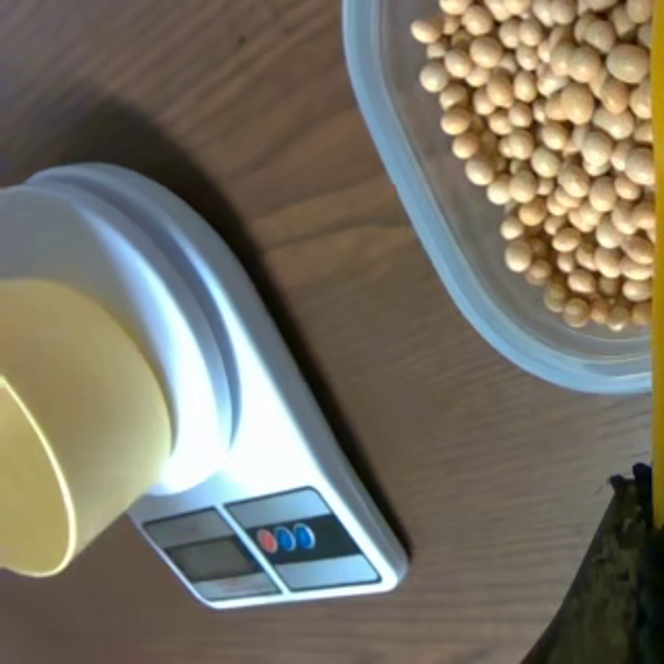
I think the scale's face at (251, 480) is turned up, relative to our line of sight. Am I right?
No.

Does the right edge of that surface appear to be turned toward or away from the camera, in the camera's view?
Toward the camera.

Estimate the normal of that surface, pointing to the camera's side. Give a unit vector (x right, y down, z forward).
x=-0.62, y=0.48, z=-0.61

